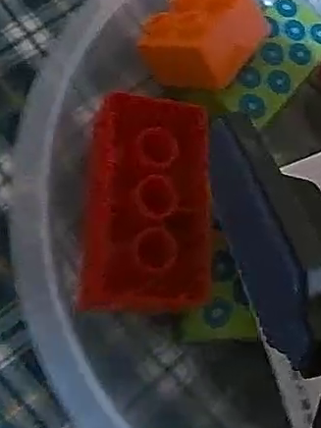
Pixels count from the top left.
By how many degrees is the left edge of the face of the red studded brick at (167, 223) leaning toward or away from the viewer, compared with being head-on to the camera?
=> Toward by 18°.
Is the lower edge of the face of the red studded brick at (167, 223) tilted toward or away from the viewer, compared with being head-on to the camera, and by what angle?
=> Toward by 17°.
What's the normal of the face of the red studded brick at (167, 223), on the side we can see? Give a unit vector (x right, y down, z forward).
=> (0.28, -0.30, -0.91)
